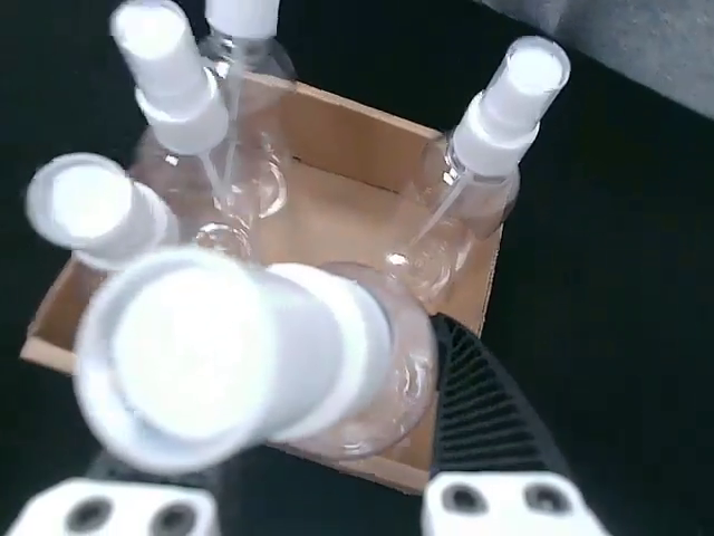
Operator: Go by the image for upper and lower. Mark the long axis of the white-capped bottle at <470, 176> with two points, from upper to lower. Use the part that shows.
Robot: <552, 42> and <400, 292>
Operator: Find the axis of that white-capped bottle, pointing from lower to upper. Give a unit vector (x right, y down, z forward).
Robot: x=0.14, y=-0.41, z=-0.90
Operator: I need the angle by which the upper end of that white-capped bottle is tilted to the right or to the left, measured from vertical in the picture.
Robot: 31° to the right
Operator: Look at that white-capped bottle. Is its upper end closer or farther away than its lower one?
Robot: closer
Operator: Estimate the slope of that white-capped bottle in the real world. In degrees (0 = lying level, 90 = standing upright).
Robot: 88°
